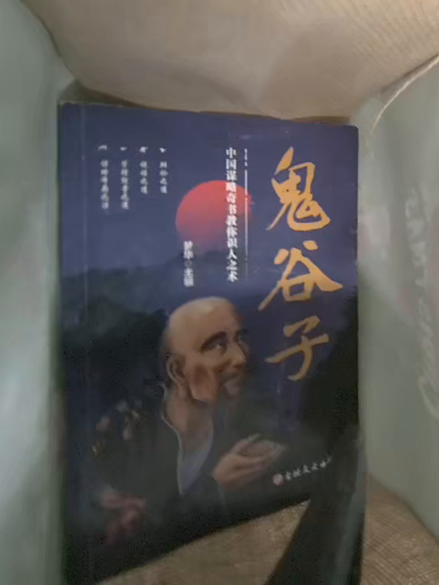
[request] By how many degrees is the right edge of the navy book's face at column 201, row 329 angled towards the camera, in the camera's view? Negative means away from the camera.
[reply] -7
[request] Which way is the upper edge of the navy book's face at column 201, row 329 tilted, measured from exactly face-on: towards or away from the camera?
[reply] Towards
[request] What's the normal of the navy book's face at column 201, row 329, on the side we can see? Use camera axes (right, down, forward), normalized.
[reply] (0.15, 0.15, -0.98)
